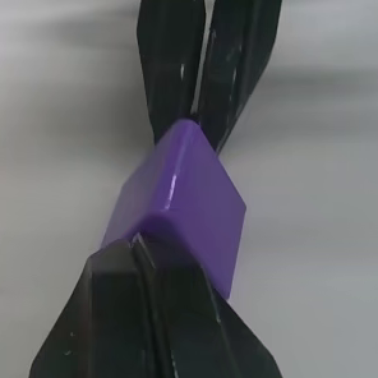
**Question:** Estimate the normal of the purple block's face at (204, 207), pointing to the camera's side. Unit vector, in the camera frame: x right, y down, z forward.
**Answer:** (0.86, -0.20, -0.47)

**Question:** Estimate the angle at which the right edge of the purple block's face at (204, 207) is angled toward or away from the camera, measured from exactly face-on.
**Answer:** 63 degrees away from the camera

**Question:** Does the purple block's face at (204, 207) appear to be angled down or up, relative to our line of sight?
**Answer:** up

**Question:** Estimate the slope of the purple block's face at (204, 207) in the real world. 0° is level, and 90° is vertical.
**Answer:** 59 degrees

